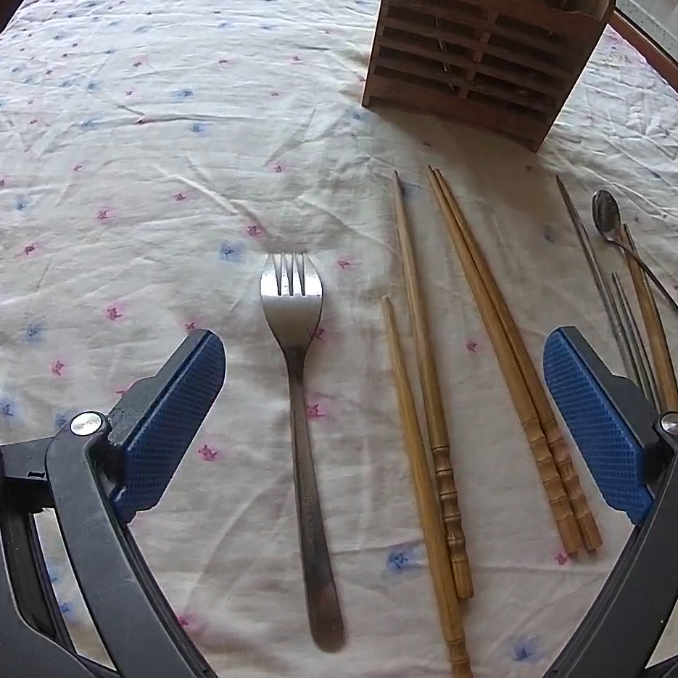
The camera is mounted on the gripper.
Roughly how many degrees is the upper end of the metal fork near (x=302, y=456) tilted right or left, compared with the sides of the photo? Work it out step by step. Ends: upper (x=290, y=252); lower (x=329, y=651)
Result: 6° left.
